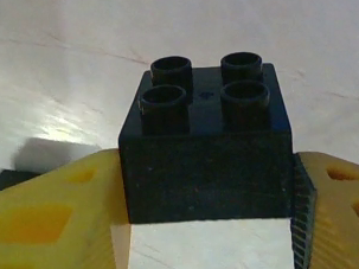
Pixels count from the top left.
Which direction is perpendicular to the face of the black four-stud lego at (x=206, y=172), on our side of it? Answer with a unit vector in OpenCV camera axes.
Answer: (-0.11, 0.49, -0.86)
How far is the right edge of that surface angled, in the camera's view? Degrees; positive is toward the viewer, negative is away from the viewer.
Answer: 4
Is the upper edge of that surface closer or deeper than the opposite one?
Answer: closer
